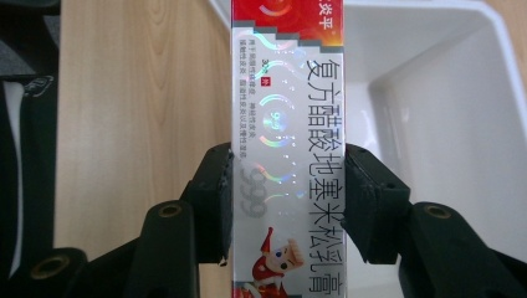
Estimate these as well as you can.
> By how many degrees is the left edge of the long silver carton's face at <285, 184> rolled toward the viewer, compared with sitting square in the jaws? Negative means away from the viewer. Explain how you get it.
Normal (right, down, forward): x=0.00, y=-0.05, z=-1.00
Line between the fingertips: x=1.00, y=0.01, z=0.01
Result: 0
